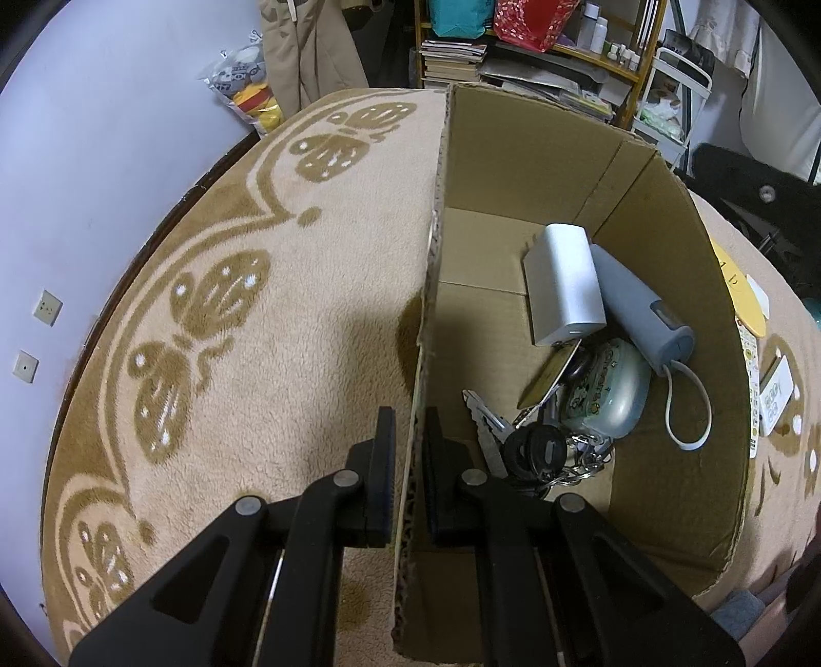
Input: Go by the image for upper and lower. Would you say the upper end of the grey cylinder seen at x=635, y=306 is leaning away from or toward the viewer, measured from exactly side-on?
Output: Away
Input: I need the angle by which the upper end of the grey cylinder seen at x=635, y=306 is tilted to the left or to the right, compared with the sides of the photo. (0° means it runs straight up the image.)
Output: 36° left
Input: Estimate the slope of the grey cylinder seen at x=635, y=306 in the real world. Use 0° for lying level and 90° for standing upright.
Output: 21°
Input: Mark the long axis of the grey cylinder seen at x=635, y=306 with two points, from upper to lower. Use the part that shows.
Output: x=588, y=247 and x=676, y=370
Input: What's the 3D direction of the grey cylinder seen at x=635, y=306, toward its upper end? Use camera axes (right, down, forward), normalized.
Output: x=-0.03, y=-0.70, z=0.71
